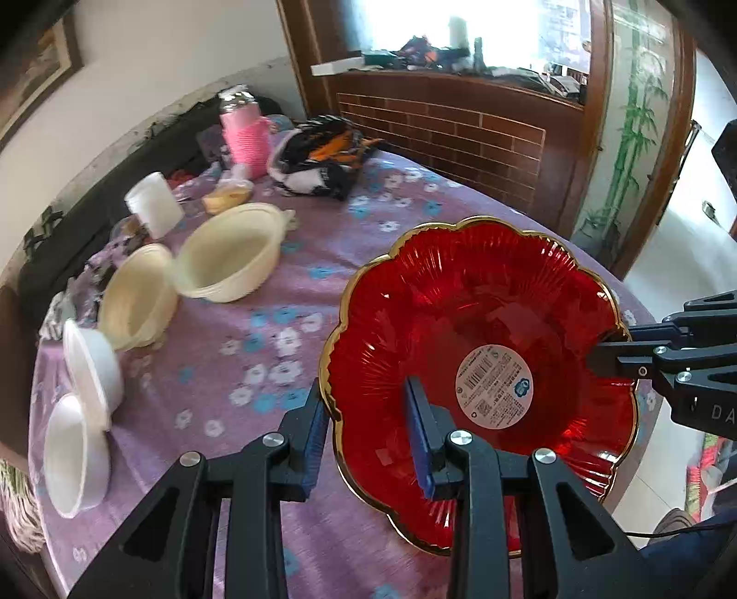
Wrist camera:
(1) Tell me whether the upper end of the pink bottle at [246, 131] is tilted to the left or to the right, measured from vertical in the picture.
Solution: left
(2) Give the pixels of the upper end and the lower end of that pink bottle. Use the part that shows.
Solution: [231, 87] and [262, 175]
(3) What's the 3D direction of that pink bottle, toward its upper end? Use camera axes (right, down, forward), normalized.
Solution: (-0.21, -0.75, -0.63)
